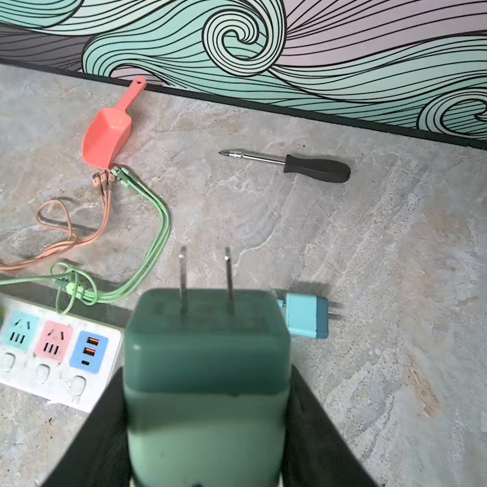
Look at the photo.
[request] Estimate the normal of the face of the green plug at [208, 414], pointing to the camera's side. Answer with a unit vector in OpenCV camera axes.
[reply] [0.11, 0.29, -0.95]
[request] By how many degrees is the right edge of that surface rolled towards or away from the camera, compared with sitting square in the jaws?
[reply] 1 deg towards the camera
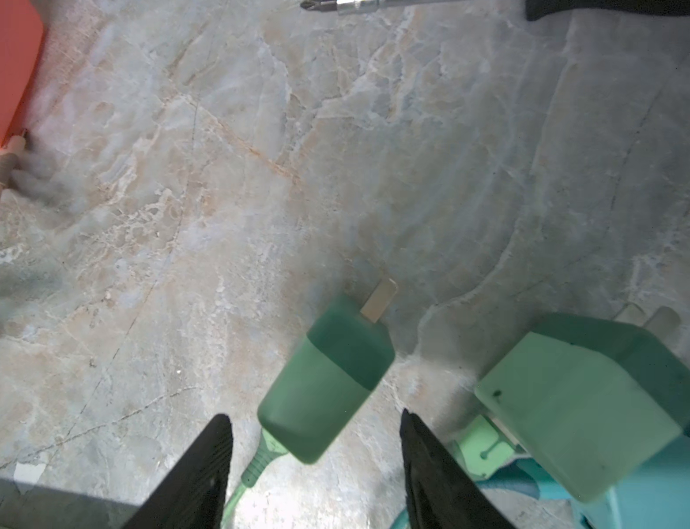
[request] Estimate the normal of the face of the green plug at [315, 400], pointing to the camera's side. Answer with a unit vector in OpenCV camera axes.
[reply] [-0.08, 0.05, -1.00]
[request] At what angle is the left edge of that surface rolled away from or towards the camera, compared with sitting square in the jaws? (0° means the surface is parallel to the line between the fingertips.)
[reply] 11 deg away from the camera
